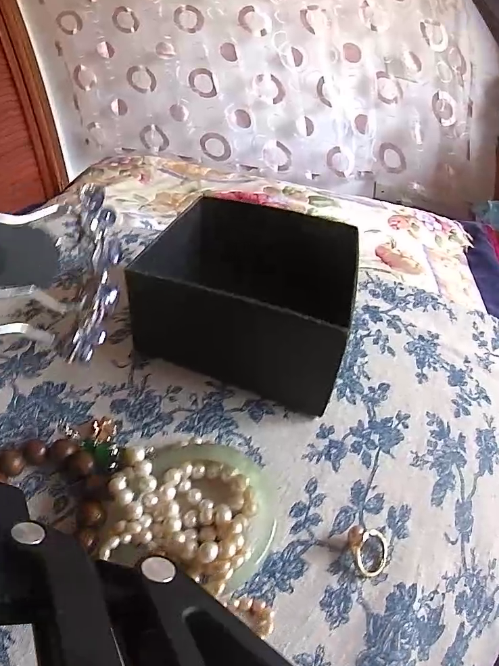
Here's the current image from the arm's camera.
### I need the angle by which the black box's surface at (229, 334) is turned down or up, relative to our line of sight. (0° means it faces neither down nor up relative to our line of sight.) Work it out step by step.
Normal (right, down, forward): x=-0.31, y=0.56, z=-0.77
Result: down by 36 degrees

